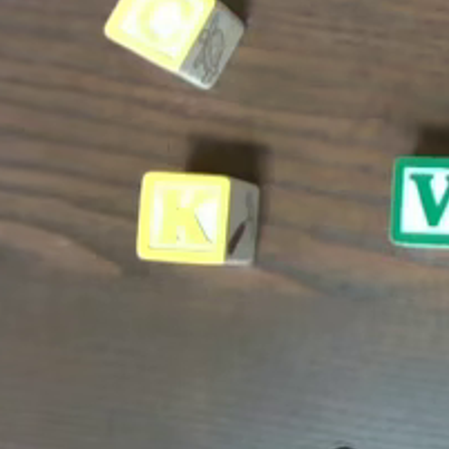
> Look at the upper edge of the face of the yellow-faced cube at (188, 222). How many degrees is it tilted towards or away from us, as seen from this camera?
3 deg away.
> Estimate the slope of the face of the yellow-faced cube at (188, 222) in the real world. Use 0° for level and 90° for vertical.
1 deg.
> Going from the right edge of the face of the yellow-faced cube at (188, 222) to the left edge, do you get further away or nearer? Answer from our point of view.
Further away.
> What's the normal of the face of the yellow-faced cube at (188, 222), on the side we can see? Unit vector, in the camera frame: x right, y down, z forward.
x=-0.35, y=-0.05, z=-0.94
